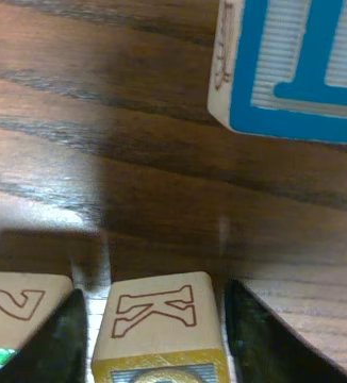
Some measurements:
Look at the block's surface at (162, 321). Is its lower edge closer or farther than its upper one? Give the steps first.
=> Normal (right, down, forward): [-0.10, -0.93, -0.35]
Result: Closer
